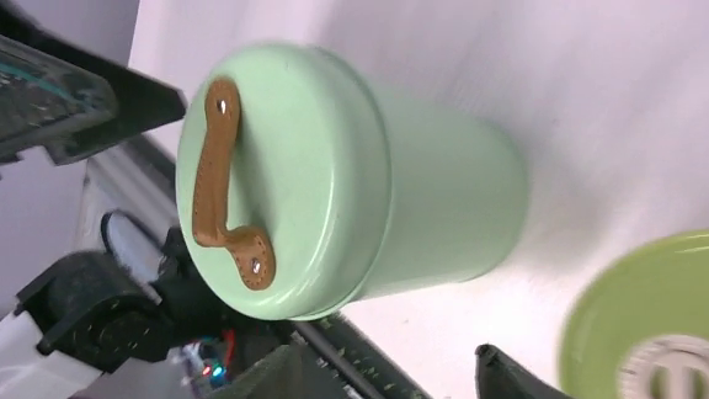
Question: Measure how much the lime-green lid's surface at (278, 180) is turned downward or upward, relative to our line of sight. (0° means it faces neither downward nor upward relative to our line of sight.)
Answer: up by 6 deg

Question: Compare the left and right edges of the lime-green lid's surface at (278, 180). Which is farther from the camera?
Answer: left

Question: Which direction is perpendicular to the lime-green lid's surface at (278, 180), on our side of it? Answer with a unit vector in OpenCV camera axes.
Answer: x=-0.64, y=-0.05, z=-0.77

